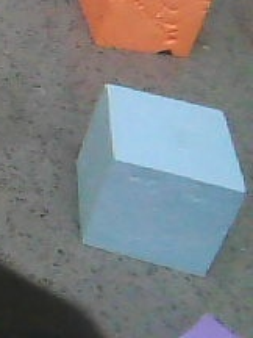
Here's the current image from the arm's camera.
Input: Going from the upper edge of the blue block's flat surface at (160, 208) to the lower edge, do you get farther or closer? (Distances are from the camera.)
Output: farther
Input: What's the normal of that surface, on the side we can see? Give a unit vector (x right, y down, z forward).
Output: (0.03, 0.67, -0.74)
